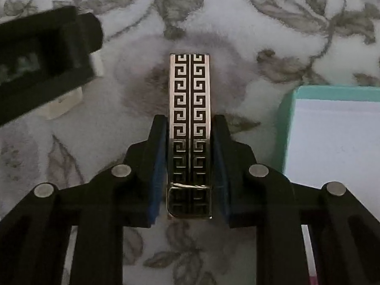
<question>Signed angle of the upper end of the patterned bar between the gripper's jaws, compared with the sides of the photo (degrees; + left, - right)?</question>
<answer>-1</answer>
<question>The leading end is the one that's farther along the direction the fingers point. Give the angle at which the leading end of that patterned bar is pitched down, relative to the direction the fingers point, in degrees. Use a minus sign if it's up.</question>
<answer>-51</answer>
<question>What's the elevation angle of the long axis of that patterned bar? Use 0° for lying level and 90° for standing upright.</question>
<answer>0 degrees.</answer>
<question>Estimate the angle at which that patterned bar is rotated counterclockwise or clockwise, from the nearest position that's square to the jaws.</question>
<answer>1 degree clockwise.</answer>
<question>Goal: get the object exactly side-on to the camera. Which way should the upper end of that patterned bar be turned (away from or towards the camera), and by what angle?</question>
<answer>Turn it 7 degrees towards the camera.</answer>
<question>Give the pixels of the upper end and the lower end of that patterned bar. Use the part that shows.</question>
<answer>(190, 52) and (188, 219)</answer>
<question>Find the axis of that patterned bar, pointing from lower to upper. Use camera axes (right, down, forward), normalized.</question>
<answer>[0.01, -1.00, 0.08]</answer>
